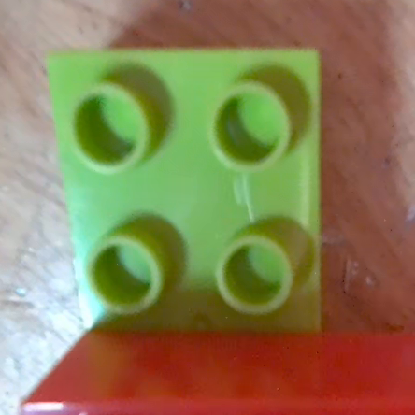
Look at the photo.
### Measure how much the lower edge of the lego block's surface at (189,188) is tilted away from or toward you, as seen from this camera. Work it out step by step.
Normal (right, down, forward): x=-0.17, y=0.12, z=-0.98
Result: away by 6 degrees

